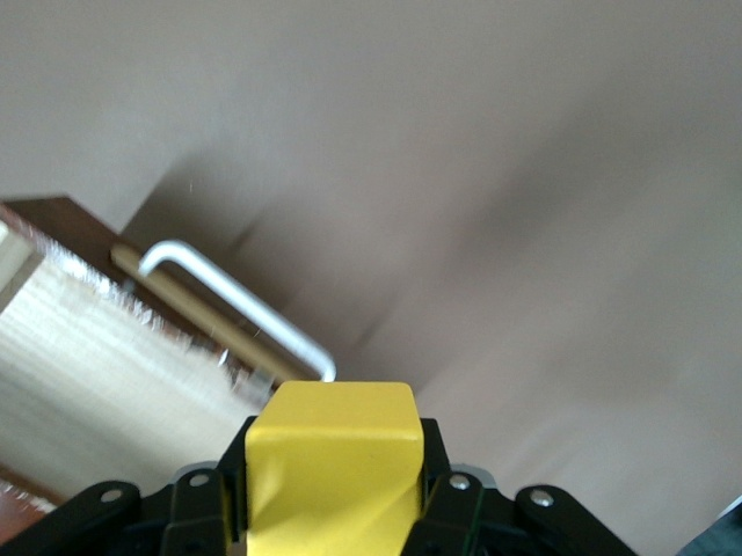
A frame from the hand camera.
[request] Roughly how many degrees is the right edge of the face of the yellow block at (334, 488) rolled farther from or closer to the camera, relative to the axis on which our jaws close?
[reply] 3° closer
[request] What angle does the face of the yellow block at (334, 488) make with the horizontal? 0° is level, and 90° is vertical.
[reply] 16°
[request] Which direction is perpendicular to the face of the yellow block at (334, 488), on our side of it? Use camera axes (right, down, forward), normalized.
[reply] x=-0.05, y=0.04, z=-1.00
